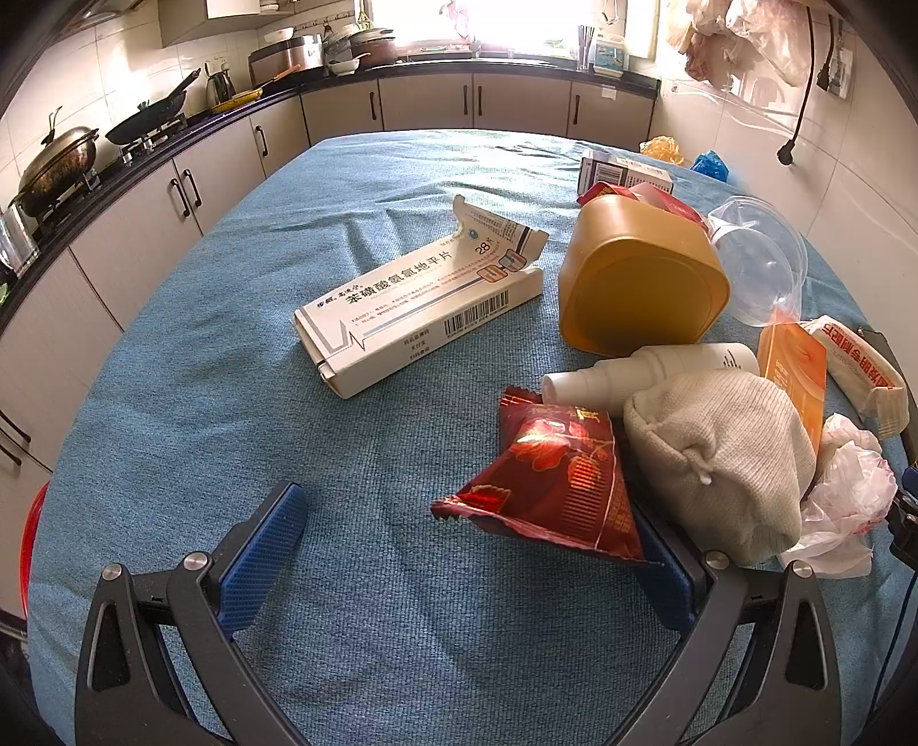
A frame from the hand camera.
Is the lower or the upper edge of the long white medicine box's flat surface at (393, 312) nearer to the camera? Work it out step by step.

Normal (right, down, forward): [0.00, -0.64, -0.77]
Result: Lower.

